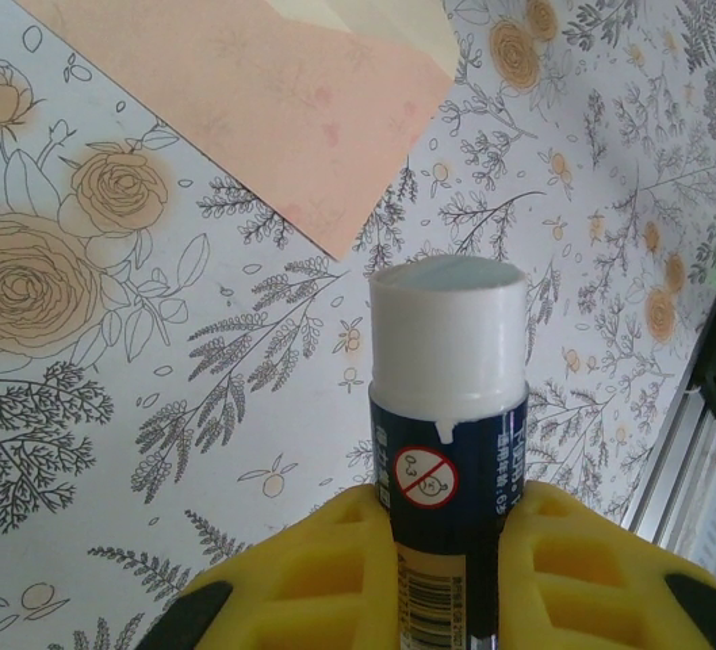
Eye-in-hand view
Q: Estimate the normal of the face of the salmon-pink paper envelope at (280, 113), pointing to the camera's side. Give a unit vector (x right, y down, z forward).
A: [0.49, -0.05, -0.87]
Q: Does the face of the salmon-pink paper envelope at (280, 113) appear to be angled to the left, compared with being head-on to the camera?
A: No.
